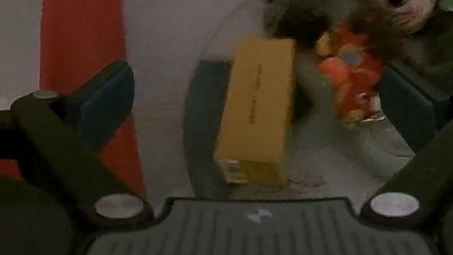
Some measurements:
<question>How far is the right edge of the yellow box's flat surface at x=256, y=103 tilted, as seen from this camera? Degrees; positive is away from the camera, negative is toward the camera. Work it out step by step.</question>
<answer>Normal (right, down, forward): x=-0.19, y=-0.50, z=-0.85
Result: -10</answer>
